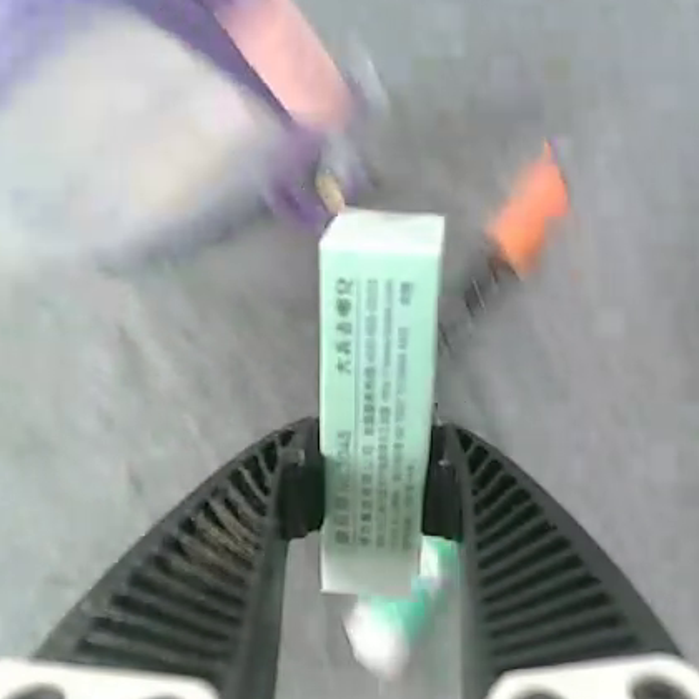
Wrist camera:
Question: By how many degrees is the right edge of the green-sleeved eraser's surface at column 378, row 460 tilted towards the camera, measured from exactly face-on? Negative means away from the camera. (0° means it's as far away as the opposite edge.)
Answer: 7

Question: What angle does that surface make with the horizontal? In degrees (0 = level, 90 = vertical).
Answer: 39 degrees.

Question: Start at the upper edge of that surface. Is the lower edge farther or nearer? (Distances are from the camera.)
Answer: Farther.

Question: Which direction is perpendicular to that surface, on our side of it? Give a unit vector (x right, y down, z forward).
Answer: x=-0.14, y=0.41, z=-0.90

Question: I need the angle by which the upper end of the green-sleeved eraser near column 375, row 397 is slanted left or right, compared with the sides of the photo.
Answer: 2 degrees right.

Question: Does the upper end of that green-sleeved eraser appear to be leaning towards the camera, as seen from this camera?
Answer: Yes.

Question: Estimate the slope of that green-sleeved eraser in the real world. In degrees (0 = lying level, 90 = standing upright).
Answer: 39 degrees.

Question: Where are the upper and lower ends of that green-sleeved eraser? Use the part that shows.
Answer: column 380, row 210 and column 370, row 594

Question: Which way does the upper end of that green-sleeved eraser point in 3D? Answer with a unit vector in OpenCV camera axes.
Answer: x=0.01, y=-0.89, z=-0.45

